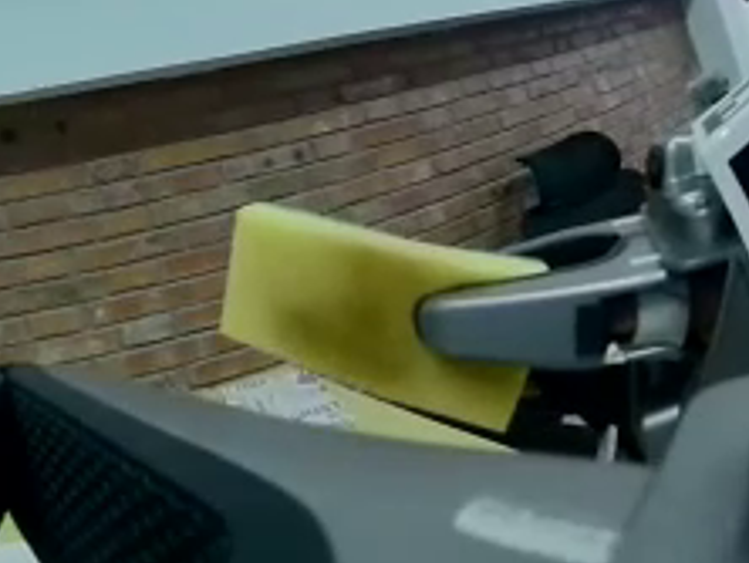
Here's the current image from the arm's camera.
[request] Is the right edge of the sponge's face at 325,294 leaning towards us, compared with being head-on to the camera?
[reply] yes
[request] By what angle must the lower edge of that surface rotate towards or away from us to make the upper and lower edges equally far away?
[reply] turn it towards us by 16 degrees
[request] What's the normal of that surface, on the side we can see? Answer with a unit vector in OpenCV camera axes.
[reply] [-0.22, 0.24, -0.95]
